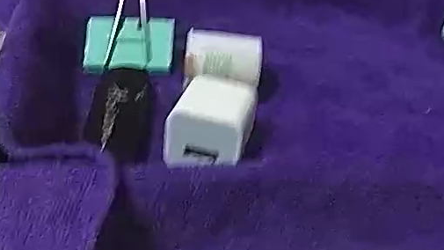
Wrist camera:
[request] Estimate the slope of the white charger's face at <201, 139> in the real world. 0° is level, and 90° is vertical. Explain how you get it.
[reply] Normal (right, down, forward): [-0.20, 0.46, -0.86]
Up: [0.12, -0.83, -0.54]
Result: 87 degrees
